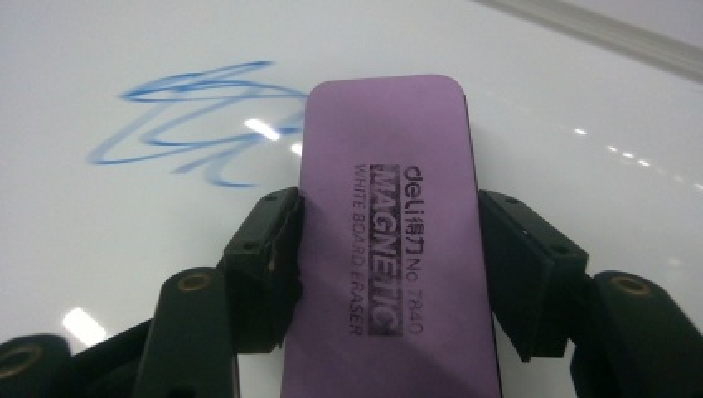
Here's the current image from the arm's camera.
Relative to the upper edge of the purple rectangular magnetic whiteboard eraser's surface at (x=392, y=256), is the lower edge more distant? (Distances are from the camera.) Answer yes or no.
No
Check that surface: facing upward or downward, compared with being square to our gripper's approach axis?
Upward
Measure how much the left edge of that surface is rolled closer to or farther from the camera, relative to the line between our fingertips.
Farther from the camera by 5°
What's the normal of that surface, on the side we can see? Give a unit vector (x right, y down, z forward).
[-0.08, -0.32, -0.94]
